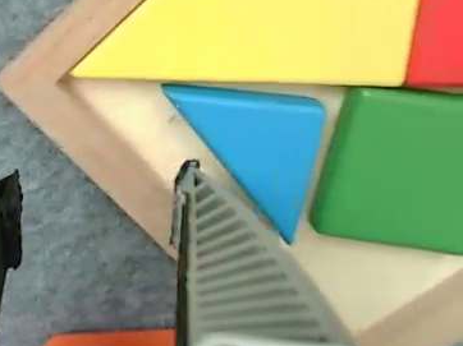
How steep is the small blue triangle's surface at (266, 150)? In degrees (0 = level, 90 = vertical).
1°
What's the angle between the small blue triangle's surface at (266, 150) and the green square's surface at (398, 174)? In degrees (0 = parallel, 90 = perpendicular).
1°
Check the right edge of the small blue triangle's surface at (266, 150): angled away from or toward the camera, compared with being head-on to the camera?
away
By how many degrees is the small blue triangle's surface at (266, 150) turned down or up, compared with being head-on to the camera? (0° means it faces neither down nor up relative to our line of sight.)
22° down
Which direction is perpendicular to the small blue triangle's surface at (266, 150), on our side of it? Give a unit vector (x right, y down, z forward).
[0.18, 0.40, -0.90]
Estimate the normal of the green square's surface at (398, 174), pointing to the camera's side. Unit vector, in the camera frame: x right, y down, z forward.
[0.16, 0.40, -0.90]
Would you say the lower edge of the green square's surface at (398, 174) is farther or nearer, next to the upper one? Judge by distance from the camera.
farther
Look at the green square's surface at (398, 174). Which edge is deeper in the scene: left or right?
right
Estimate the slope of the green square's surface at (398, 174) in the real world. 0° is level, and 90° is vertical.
1°
